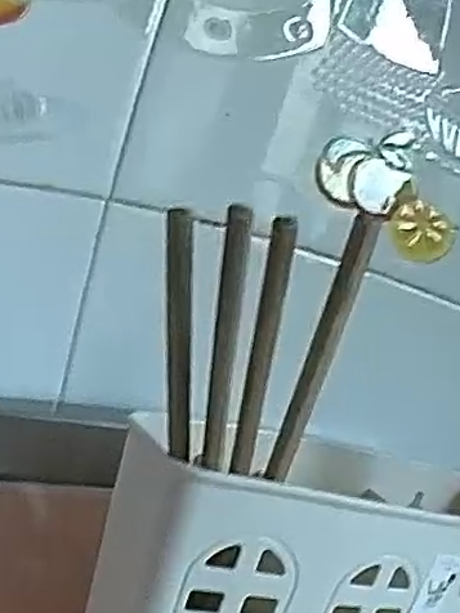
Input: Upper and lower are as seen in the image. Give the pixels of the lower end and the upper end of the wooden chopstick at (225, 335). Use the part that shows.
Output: (210, 468) and (240, 203)
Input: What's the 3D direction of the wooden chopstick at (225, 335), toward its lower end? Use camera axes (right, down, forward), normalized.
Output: [-0.10, 0.82, 0.57]
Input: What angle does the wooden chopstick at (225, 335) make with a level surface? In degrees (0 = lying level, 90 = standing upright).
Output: 60°
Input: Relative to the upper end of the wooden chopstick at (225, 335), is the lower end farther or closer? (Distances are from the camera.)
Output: Farther
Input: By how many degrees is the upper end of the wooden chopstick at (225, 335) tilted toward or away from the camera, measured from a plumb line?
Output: 29° toward
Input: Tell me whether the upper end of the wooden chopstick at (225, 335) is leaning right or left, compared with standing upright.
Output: Left
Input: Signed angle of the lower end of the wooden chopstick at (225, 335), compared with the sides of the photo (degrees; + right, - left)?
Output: -7
